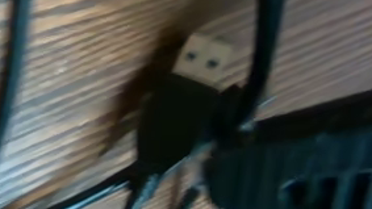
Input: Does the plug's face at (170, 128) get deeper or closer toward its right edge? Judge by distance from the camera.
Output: Closer.
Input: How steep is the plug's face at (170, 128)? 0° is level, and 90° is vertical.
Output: 56 degrees.
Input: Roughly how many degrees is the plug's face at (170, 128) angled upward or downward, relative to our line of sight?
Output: 9 degrees downward.
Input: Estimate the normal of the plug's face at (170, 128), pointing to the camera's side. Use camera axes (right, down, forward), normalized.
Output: (-0.13, 0.11, -0.99)
